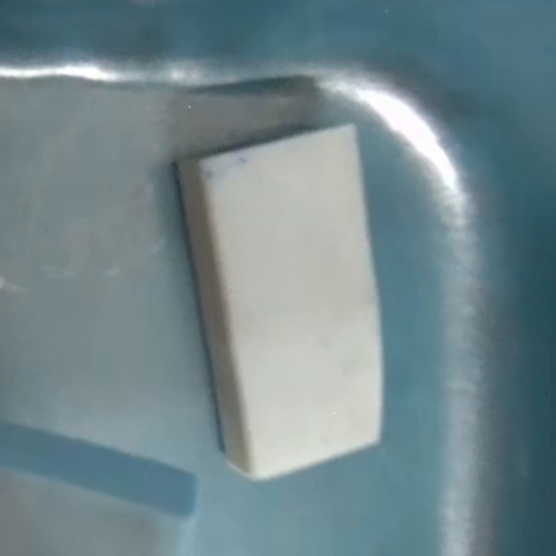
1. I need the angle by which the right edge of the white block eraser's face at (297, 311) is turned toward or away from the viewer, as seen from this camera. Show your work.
Normal (right, down, forward): x=0.48, y=0.12, z=-0.87
Result: 30° away from the viewer
